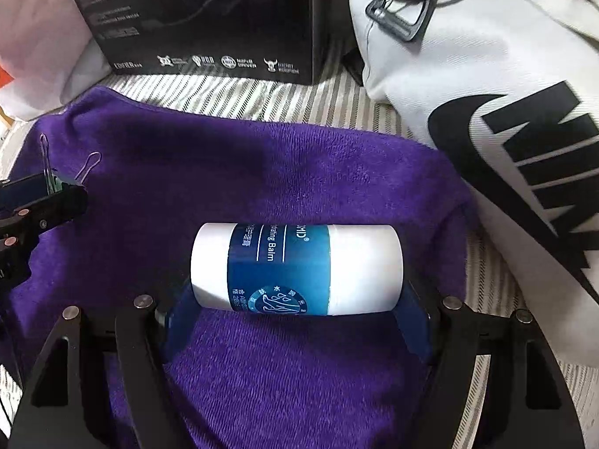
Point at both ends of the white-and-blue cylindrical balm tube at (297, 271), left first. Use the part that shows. (191, 262) and (403, 269)
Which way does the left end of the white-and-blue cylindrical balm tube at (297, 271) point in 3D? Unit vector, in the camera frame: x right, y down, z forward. [-1.00, -0.02, 0.05]
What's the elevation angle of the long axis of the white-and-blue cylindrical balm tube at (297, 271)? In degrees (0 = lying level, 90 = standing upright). 0 degrees
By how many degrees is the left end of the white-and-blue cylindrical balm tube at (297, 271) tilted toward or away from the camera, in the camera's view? away from the camera by 4 degrees
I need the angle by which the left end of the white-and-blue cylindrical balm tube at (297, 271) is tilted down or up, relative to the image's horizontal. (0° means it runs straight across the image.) up by 2 degrees
